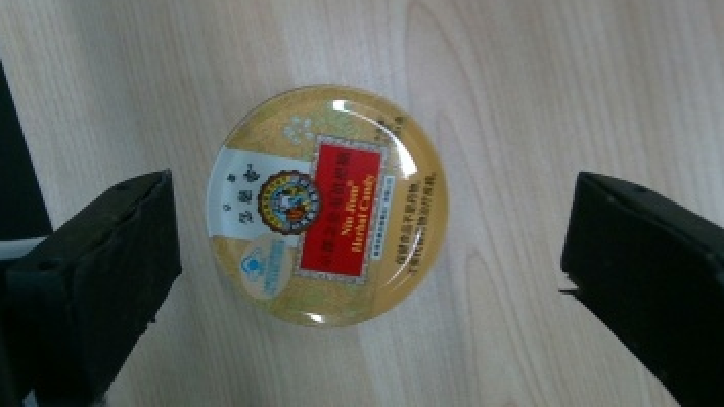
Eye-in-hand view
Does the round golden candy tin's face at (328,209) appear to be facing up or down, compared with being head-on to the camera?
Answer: down
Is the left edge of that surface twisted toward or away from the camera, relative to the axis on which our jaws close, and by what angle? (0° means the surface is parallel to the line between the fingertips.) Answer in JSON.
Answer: {"direction": "toward", "degrees": 4}
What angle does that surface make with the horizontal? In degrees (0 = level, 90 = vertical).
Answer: 2°
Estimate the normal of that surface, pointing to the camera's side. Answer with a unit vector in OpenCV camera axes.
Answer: [0.15, 0.15, -0.98]
